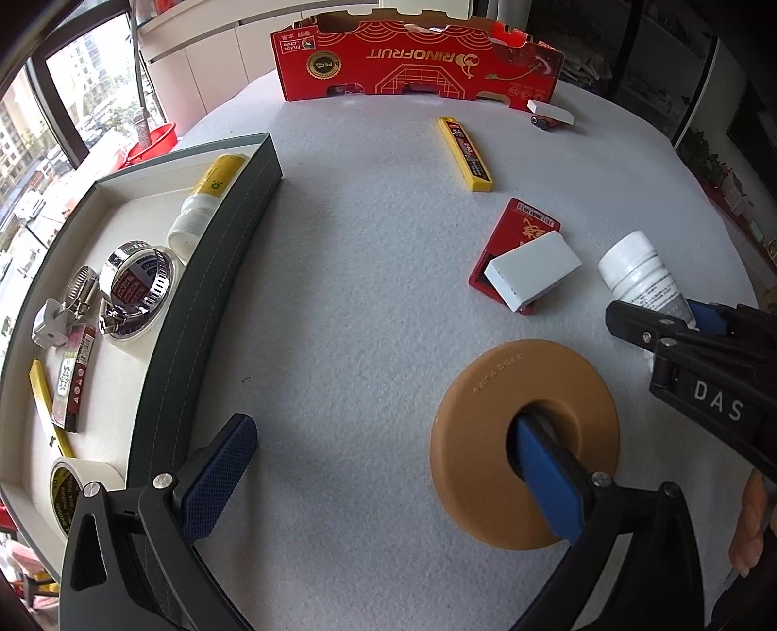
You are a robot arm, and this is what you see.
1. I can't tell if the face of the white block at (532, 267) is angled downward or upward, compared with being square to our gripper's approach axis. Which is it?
up
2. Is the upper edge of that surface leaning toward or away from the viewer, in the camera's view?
away
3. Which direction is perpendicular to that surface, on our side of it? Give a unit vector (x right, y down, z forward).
x=0.01, y=-0.42, z=-0.91
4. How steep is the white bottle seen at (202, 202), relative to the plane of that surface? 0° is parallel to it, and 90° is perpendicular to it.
2°
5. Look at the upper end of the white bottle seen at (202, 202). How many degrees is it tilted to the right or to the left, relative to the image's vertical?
right by 30°
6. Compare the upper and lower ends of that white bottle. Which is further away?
upper
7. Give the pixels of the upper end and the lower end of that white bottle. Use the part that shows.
(235, 149) and (174, 258)
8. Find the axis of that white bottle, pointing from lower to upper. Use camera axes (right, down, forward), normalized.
x=0.12, y=-0.92, z=0.38
